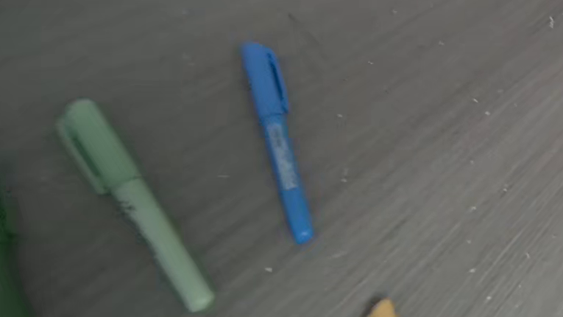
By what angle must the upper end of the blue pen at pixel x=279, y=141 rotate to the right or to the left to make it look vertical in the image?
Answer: Turn it 13° to the right.
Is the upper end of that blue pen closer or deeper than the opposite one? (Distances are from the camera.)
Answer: Deeper.
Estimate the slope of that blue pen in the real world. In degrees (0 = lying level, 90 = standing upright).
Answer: 1°.
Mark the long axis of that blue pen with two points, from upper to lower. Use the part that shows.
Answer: x=256, y=40 and x=302, y=244
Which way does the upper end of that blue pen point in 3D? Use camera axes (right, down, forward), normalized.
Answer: x=-0.24, y=-0.87, z=0.43
